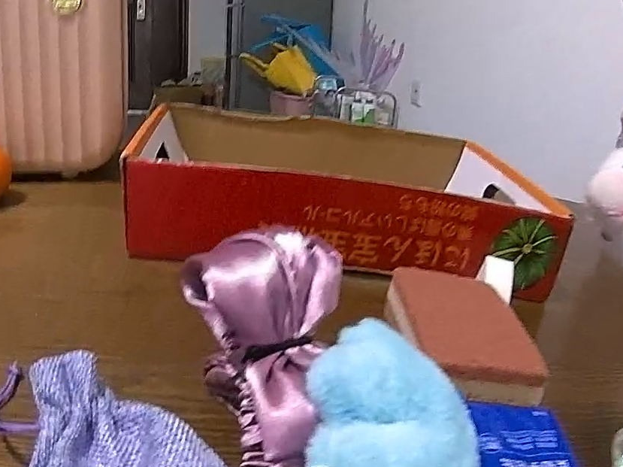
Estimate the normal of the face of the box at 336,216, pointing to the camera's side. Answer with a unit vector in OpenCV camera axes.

(0.11, 0.41, -0.91)

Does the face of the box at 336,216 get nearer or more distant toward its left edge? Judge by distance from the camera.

nearer

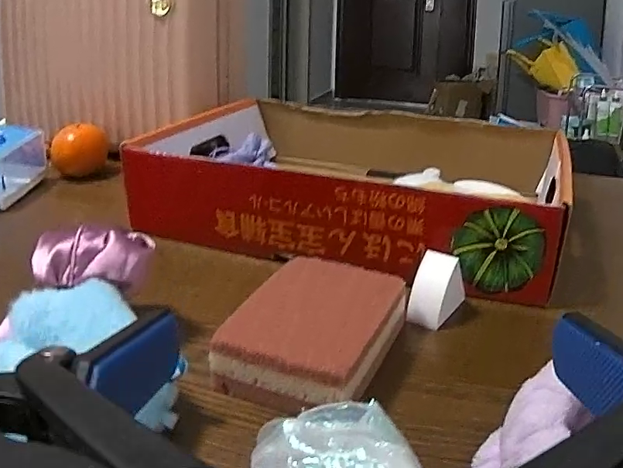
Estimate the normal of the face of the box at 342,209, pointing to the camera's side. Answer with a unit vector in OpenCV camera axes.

(-0.38, 0.40, -0.83)

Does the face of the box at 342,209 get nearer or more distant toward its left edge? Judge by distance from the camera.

more distant

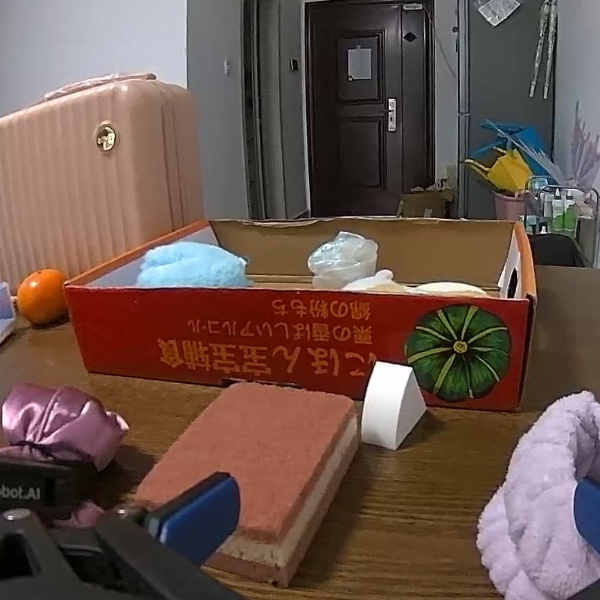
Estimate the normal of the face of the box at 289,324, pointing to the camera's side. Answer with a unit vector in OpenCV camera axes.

(-0.35, 0.37, -0.86)

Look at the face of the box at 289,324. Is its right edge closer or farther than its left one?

closer

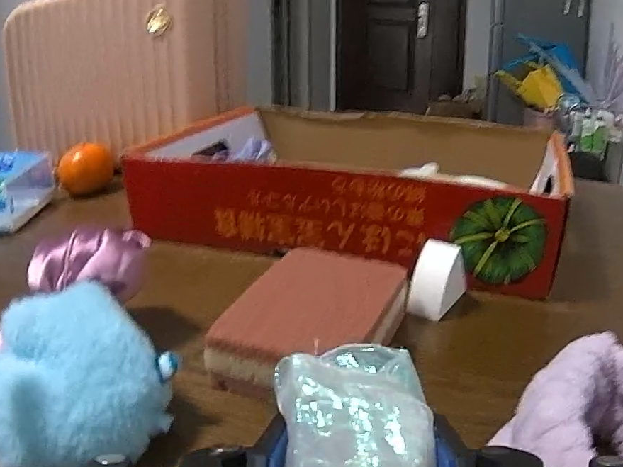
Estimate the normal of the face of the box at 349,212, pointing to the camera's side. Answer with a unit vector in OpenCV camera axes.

(-0.38, 0.39, -0.84)

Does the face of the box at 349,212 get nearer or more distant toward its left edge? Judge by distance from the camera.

more distant

